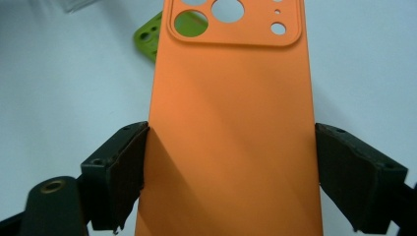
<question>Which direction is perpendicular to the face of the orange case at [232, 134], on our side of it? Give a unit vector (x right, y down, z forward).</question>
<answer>[-0.02, -0.23, -0.97]</answer>
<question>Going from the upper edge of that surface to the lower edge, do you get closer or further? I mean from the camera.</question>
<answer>closer</answer>
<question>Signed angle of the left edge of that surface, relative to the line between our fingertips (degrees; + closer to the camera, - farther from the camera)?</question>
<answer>-2</answer>
